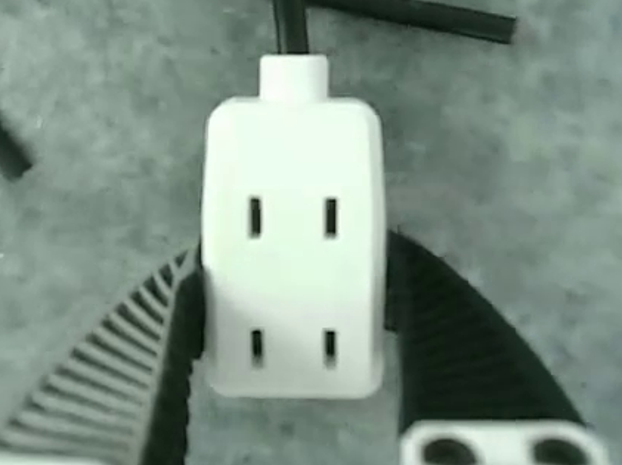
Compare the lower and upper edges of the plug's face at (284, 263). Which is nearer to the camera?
upper
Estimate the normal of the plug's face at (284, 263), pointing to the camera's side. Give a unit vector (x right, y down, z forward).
[0.01, 0.17, -0.99]
